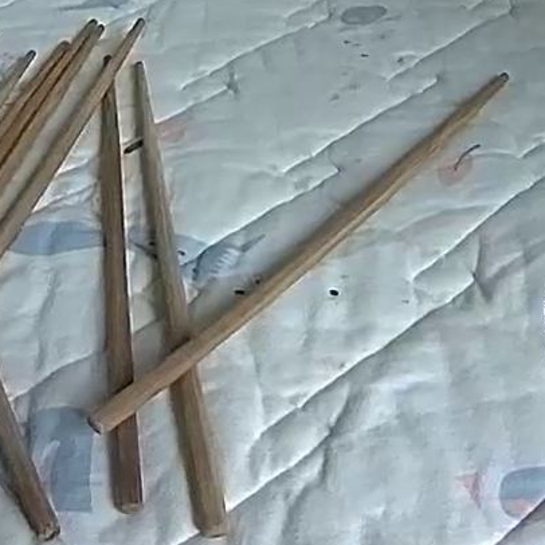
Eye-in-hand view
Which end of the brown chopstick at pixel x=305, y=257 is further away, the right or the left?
right
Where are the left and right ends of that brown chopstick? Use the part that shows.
x=94, y=428 and x=504, y=73
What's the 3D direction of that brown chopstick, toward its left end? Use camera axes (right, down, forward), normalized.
x=-0.65, y=0.56, z=-0.52
